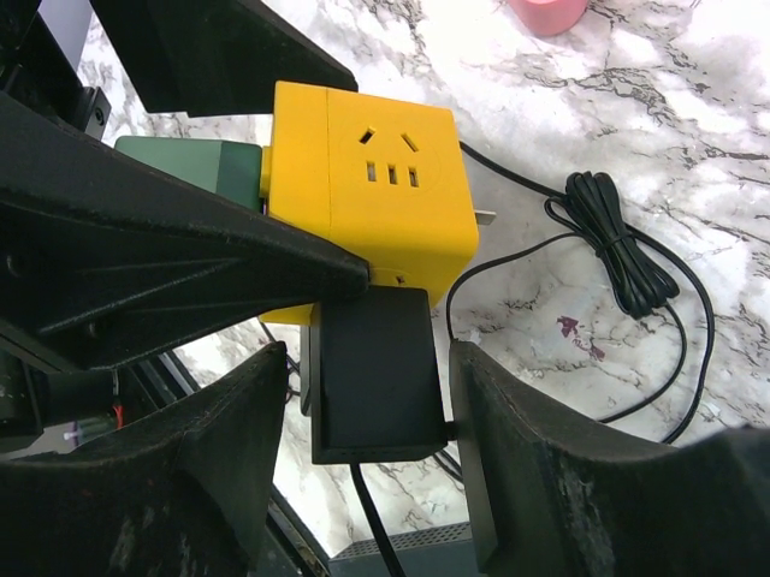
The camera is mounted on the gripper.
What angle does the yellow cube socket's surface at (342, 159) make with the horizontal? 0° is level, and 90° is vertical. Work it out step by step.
Normal (right, down, forward): (0.23, -0.49, -0.84)
Up: (-0.56, 0.02, -0.83)
Result: 56 degrees.

